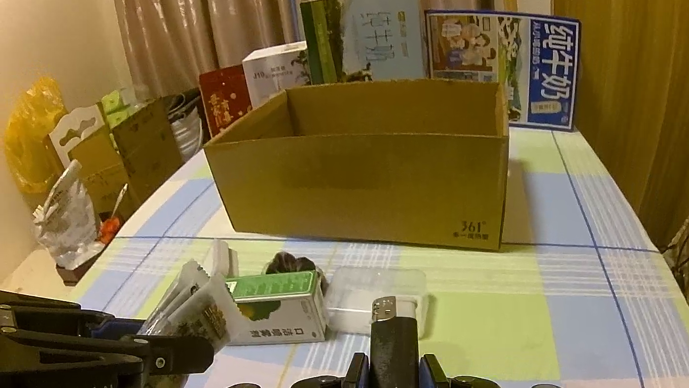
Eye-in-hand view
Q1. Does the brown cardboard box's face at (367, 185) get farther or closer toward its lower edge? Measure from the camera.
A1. Farther.

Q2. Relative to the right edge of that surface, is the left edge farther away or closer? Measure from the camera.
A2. Farther away.

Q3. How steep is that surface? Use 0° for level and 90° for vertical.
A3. 88°.

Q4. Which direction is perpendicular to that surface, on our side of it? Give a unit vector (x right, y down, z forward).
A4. [-0.32, 0.53, -0.78]

